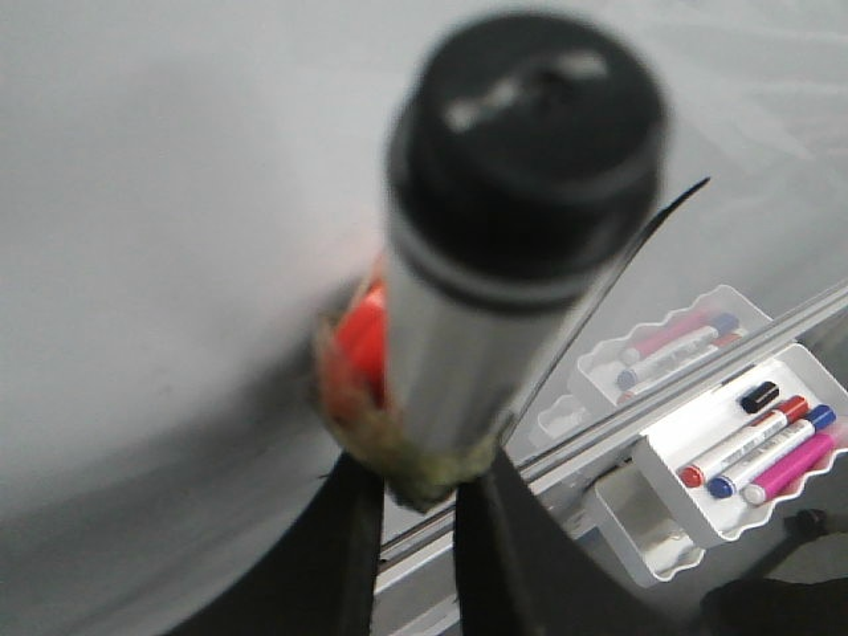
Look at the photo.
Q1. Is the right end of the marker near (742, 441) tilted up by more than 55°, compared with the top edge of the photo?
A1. no

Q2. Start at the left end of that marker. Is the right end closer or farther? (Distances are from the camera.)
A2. farther

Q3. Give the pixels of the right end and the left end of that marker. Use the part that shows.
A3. (805, 400) and (682, 481)

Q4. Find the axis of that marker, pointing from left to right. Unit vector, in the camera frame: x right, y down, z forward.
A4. (0.83, -0.30, 0.47)

